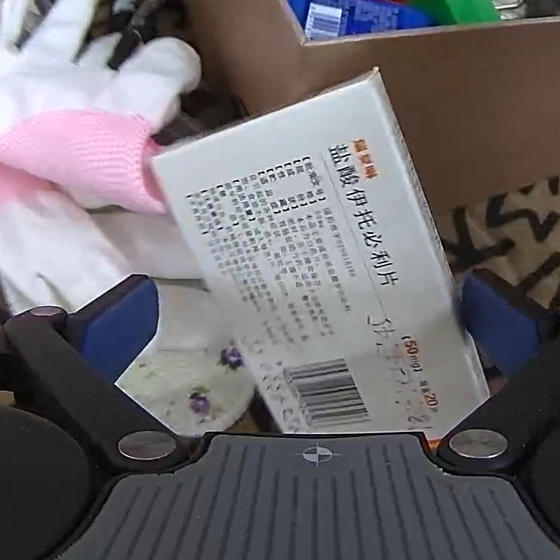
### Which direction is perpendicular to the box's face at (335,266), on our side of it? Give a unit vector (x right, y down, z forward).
x=-0.30, y=0.34, z=-0.89

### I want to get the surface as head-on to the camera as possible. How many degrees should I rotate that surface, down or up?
Turn it 19° up

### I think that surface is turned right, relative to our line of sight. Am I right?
No

